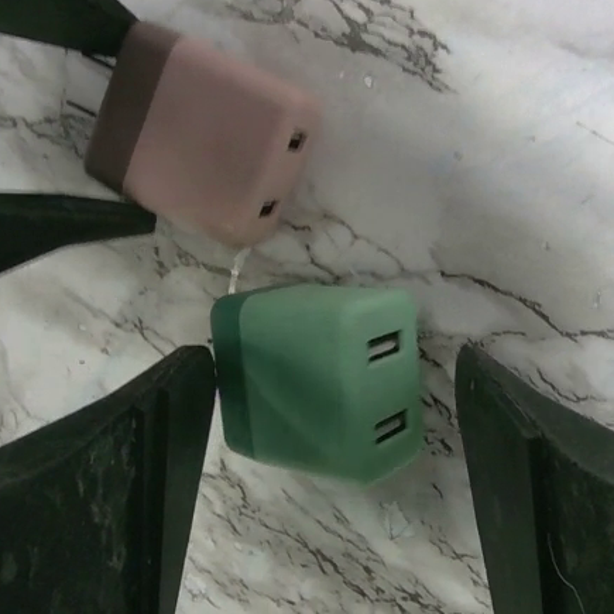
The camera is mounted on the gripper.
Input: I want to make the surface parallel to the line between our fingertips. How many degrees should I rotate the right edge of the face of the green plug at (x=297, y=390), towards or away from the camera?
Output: Turn it 30 deg away from the camera
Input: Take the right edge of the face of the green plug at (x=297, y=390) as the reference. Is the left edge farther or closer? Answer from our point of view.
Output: Farther
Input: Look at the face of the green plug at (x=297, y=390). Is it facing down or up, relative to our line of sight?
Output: Down
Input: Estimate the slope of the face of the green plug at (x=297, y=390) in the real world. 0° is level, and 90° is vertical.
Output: 18 deg
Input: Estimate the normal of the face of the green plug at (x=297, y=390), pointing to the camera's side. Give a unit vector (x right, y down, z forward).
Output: (-0.57, 0.20, -0.80)
